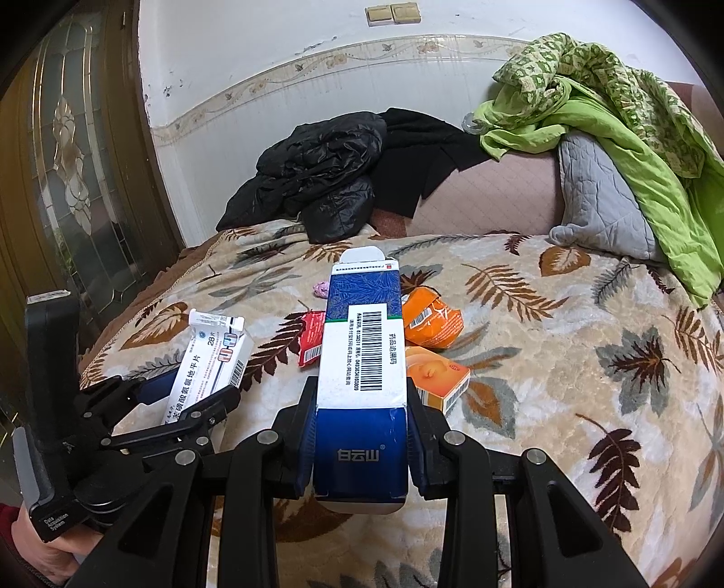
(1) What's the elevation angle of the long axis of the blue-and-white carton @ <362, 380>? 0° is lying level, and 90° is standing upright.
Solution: 21 degrees
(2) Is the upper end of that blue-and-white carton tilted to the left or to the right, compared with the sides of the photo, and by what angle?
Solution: 2 degrees right
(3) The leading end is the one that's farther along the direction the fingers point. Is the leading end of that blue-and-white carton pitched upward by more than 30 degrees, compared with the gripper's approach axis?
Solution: yes
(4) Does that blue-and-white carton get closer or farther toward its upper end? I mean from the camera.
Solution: farther
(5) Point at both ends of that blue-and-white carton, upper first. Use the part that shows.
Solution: <366, 246> and <358, 513>
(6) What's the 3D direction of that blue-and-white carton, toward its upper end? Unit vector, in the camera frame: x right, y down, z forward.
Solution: x=0.03, y=-0.79, z=0.61
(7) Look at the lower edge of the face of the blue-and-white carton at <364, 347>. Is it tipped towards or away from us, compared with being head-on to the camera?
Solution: towards
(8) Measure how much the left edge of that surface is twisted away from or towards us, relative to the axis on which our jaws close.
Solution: 8 degrees away
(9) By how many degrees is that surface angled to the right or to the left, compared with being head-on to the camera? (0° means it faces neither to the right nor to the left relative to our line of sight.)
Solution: 7 degrees left
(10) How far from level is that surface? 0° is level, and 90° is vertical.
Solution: 19 degrees
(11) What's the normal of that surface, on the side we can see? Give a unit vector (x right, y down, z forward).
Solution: x=-0.12, y=-0.64, z=-0.76
